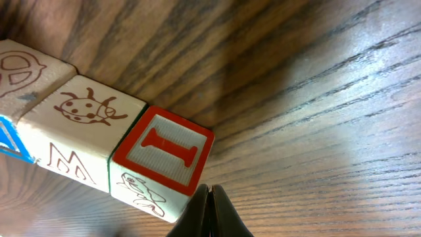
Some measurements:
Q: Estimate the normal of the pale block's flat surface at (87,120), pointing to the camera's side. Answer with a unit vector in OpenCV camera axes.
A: (0.32, -0.57, -0.76)
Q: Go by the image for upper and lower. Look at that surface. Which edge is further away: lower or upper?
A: Upper.
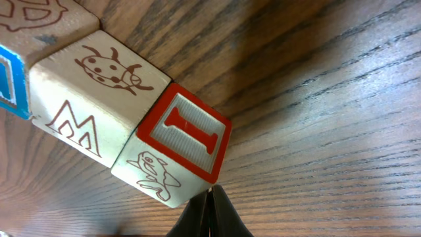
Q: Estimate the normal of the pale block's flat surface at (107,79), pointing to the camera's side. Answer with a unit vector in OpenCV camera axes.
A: (0.53, -0.44, -0.73)
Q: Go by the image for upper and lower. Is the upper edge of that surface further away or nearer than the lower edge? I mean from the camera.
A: Further away.
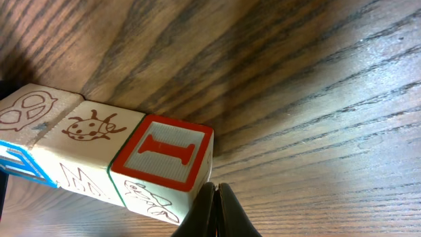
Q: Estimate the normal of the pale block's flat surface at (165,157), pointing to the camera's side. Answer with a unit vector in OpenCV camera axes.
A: (0.07, -0.68, -0.73)
